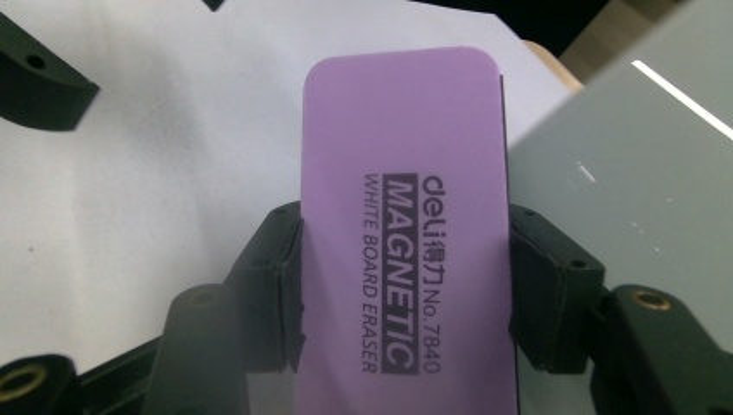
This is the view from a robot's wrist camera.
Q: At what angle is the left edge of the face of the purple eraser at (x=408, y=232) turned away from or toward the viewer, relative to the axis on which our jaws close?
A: 9 deg away
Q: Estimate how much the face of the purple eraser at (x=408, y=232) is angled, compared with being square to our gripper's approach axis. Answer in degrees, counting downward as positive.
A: -27
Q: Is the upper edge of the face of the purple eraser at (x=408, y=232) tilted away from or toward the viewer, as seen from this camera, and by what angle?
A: 5 deg away
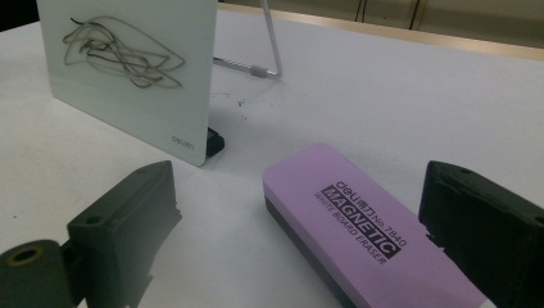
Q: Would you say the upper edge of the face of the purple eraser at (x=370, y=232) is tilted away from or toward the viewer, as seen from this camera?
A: away
